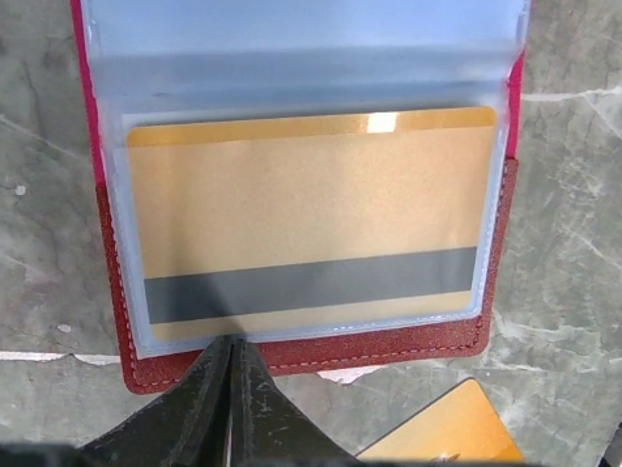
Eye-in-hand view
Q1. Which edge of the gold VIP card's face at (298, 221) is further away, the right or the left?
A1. Right

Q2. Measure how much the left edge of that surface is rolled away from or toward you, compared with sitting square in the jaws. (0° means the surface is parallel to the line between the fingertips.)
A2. 10° toward

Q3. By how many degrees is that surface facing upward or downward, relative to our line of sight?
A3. 20° down

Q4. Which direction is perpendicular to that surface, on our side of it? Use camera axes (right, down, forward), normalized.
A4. (0.25, 0.35, -0.90)

